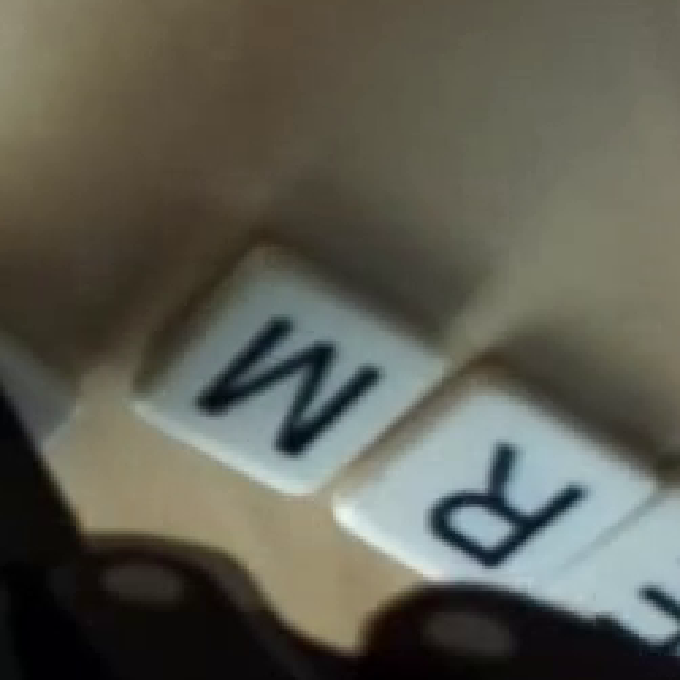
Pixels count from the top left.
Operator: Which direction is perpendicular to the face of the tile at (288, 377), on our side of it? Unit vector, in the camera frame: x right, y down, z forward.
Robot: (0.12, 0.62, -0.77)
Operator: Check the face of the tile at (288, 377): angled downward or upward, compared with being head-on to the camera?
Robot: Down
